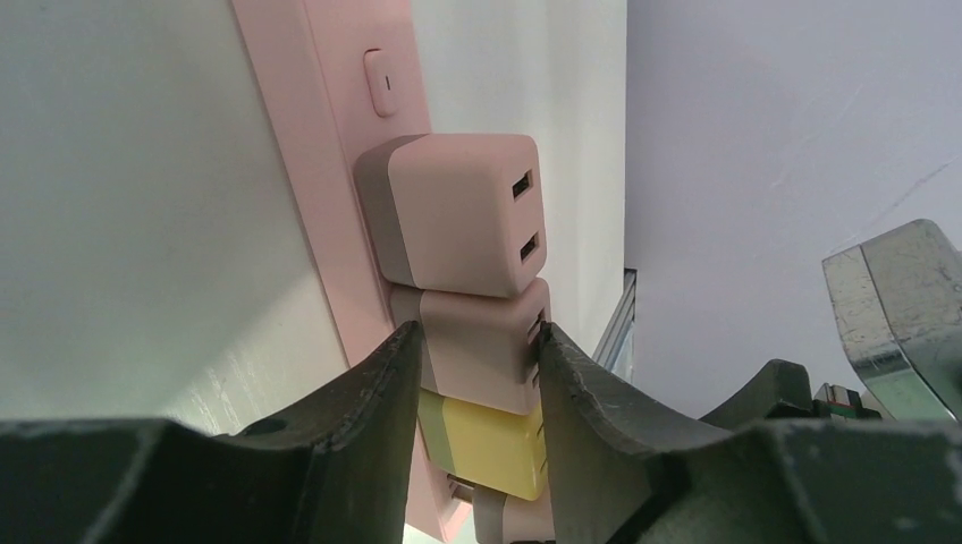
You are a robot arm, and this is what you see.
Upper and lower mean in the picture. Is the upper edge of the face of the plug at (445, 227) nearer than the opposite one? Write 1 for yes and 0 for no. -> 1
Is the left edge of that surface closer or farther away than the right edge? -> farther away
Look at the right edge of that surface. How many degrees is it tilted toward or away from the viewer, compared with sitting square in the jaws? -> 22 degrees toward the viewer
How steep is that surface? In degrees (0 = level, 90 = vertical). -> 85 degrees
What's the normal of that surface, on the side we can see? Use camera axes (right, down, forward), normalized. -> [-0.38, 0.49, -0.79]
